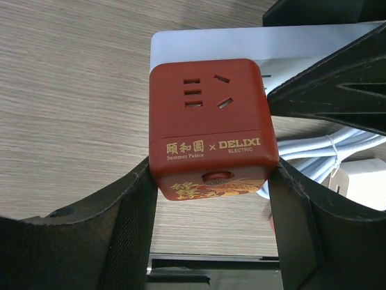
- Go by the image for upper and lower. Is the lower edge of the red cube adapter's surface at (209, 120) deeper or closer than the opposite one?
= closer
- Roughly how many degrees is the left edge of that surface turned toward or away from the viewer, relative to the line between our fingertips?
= toward by 1°
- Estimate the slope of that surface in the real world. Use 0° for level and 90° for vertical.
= 50°
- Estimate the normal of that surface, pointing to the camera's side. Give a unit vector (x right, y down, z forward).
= (-0.06, -0.40, -0.91)
